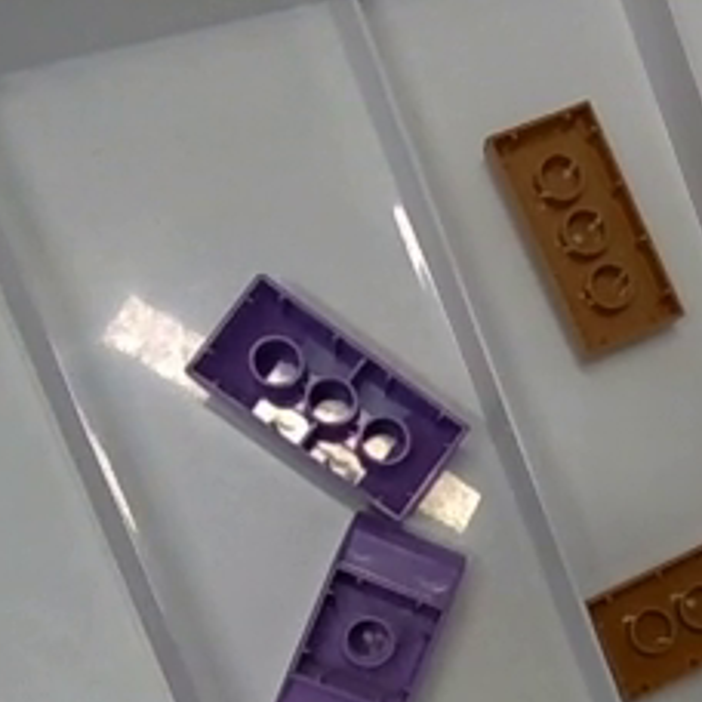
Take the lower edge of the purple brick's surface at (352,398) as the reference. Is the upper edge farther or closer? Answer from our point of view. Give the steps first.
Normal (right, down, forward): x=-0.01, y=-0.20, z=-0.98
Result: Farther
